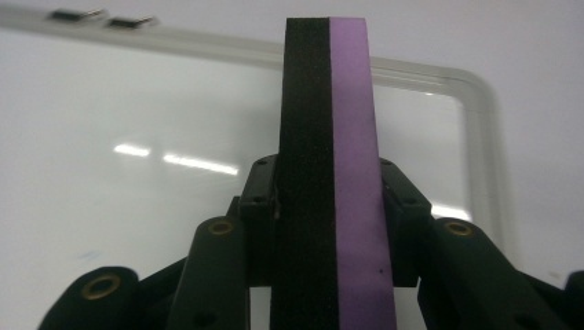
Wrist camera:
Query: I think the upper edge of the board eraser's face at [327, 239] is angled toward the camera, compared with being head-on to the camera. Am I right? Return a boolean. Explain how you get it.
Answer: Normal (right, down, forward): (0.01, -0.43, -0.90)
Result: False
